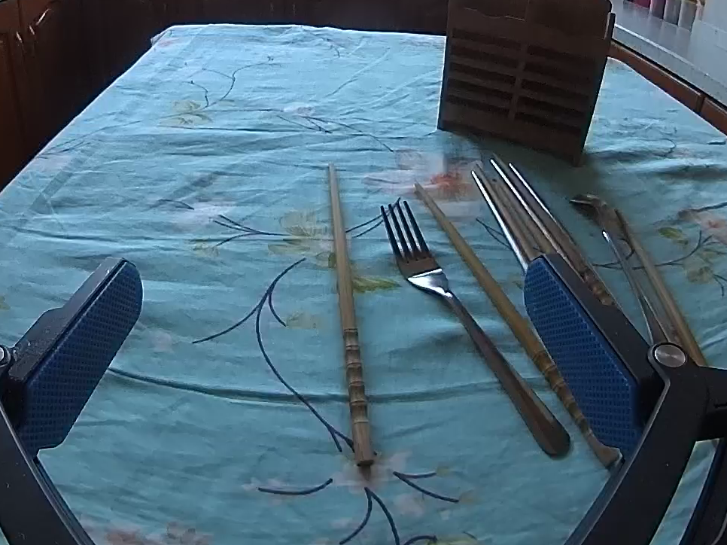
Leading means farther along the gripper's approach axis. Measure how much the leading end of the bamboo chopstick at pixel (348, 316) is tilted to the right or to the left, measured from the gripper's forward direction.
2° left
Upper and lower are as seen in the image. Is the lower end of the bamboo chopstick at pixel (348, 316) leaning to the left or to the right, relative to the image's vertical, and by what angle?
6° right
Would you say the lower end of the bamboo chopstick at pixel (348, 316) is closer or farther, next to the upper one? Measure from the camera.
closer
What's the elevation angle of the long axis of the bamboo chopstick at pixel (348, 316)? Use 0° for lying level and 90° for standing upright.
2°
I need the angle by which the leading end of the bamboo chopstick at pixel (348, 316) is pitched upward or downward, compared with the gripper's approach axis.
8° up
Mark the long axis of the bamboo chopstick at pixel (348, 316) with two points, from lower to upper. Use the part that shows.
(364, 465) and (331, 164)
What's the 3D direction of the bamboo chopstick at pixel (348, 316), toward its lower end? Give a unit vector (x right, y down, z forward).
x=0.11, y=0.67, z=-0.74
